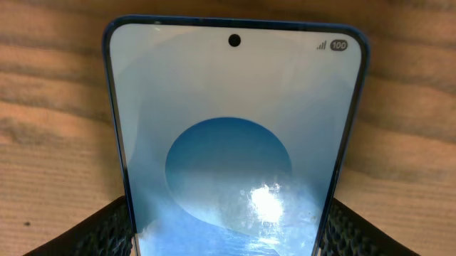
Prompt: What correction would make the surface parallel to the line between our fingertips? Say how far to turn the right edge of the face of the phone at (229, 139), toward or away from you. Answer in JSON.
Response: {"turn": "away", "degrees": 1}

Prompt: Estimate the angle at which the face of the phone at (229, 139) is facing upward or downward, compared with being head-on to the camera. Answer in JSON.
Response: {"direction": "down", "degrees": 24}

